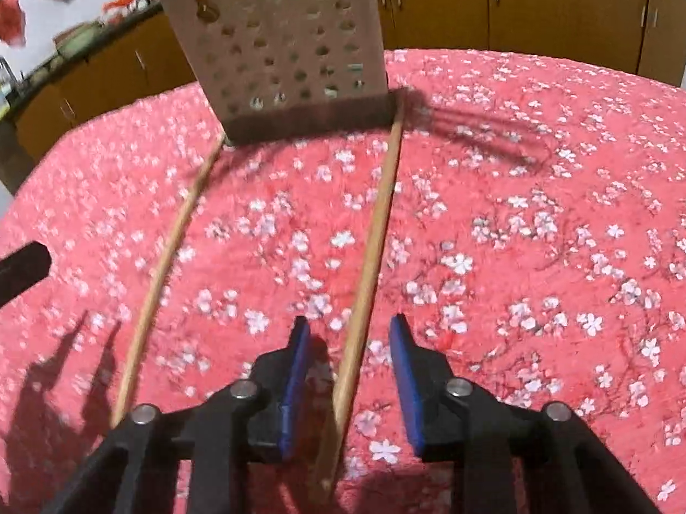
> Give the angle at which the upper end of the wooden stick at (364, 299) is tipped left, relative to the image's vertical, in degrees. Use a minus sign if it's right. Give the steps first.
Ends: upper (403, 91); lower (318, 502)
Result: -12
